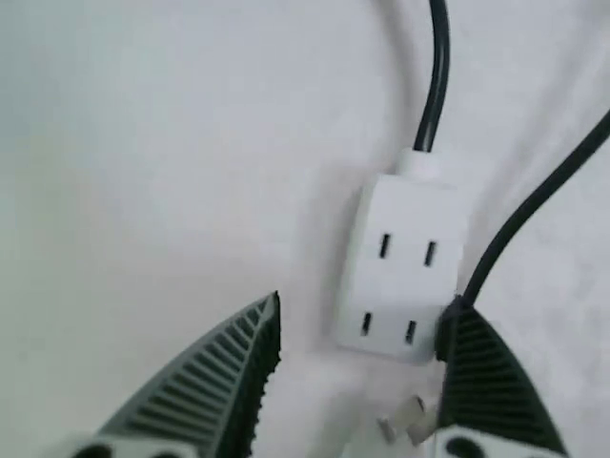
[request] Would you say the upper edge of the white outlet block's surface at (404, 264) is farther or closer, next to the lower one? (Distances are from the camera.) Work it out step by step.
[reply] Normal (right, down, forward): [-0.16, 0.09, -0.98]
Result: Closer.
